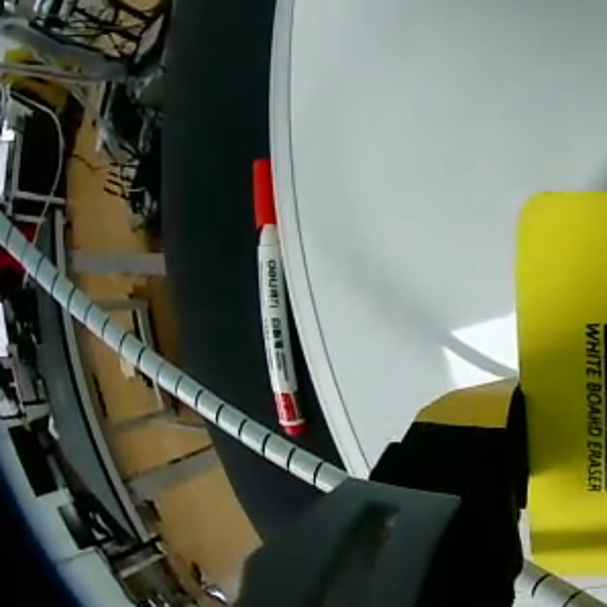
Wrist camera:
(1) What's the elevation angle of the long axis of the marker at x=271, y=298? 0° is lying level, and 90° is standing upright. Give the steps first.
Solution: Ends: upper x=268, y=159; lower x=297, y=434
Axis, lower to upper (right, down, forward): [-0.08, -0.99, -0.08]
Up: [-0.70, 0.12, -0.70]
Result: 0 degrees
